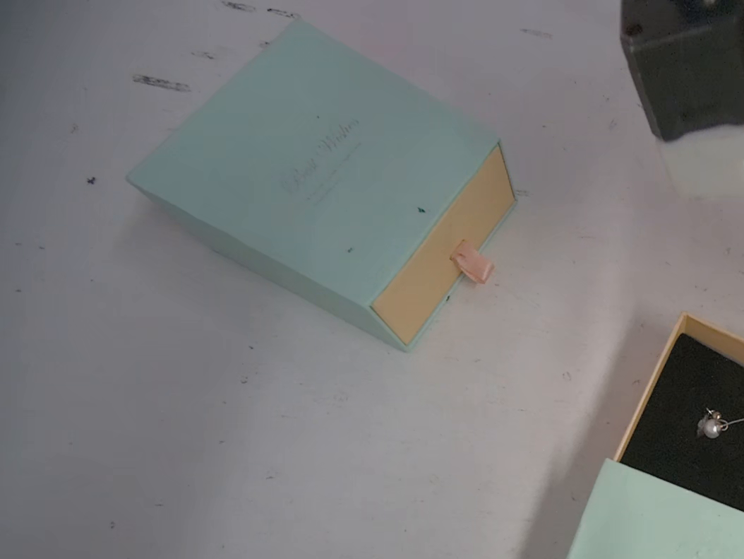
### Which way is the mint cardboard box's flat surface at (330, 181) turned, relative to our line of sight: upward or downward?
Upward

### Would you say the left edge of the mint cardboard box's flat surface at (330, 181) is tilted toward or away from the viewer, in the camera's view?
Away from the viewer

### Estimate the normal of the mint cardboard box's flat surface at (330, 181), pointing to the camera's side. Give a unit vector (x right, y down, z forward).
x=-0.35, y=-0.48, z=-0.80

